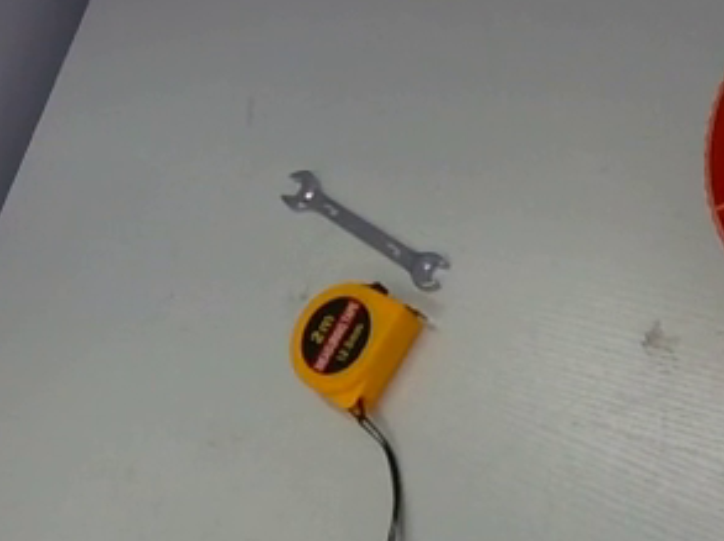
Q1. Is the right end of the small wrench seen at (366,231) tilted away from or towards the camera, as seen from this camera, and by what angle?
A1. Towards by 44 deg.

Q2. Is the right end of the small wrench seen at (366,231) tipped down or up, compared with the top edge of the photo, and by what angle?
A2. Down by 32 deg.

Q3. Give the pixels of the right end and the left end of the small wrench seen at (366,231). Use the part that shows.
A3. (443,280) and (288,182)

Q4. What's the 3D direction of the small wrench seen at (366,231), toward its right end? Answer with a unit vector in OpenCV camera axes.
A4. (0.62, 0.40, -0.68)

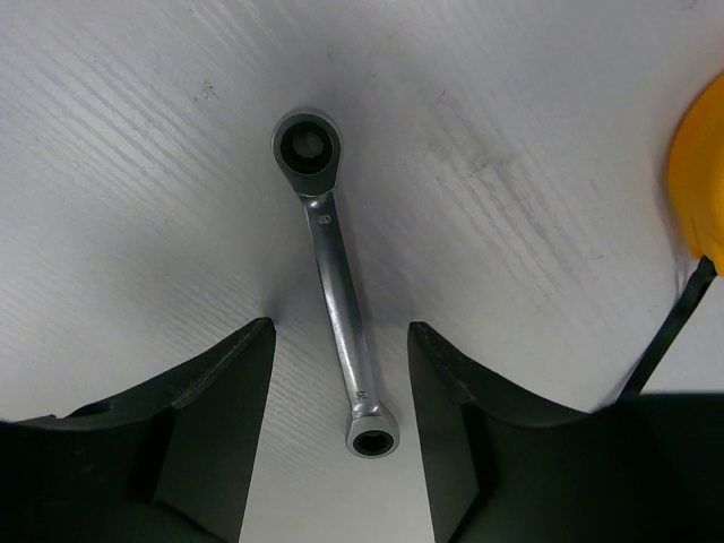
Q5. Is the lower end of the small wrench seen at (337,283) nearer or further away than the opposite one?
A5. Further away.

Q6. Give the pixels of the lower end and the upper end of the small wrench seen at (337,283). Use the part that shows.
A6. (376,458) and (298,110)

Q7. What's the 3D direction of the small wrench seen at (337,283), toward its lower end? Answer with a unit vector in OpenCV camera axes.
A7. (0.16, 0.85, 0.50)

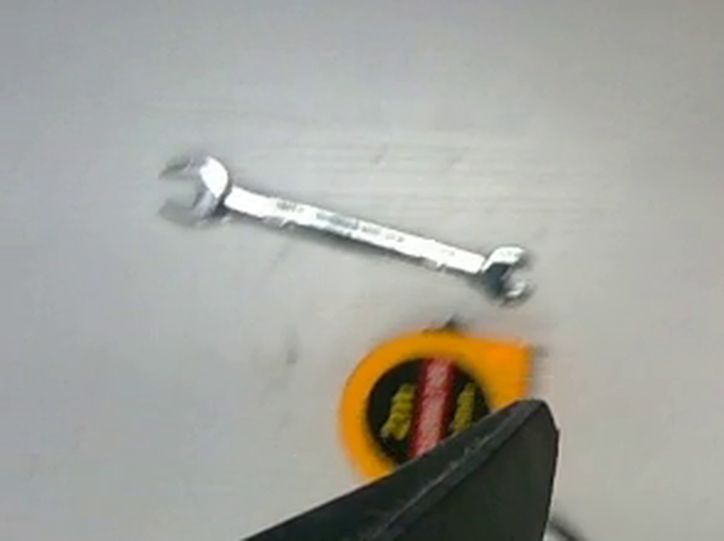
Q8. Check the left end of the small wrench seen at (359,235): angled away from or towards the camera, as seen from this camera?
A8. Away.

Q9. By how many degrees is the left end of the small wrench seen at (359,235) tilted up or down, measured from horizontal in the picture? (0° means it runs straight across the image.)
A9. Up by 15 deg.

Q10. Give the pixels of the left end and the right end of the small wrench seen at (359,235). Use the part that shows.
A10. (159,180) and (532,282)

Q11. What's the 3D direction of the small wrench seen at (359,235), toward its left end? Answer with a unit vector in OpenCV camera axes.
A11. (-0.94, -0.26, 0.22)

